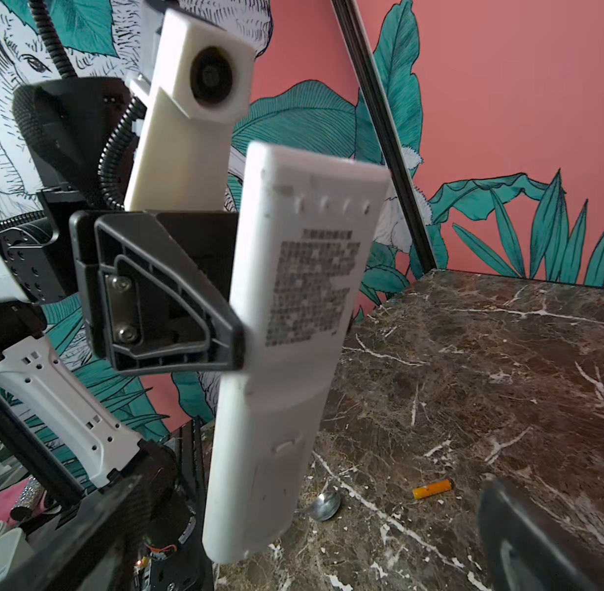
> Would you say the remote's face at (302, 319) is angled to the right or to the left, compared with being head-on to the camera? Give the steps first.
Normal (right, down, forward): x=0.52, y=0.44, z=-0.73
Result: right
